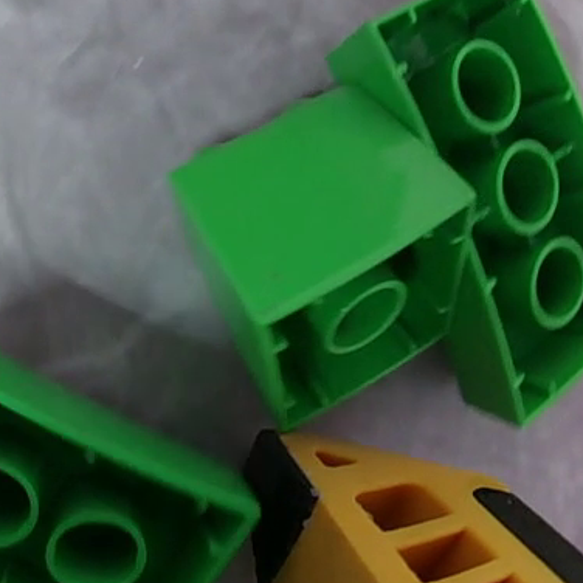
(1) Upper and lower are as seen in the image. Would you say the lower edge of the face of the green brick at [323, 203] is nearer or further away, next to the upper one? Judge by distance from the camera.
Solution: Nearer
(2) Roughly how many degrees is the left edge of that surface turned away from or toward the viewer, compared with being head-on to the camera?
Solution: 7 degrees away
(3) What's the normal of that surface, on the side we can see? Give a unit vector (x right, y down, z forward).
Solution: [-0.10, -0.63, -0.77]
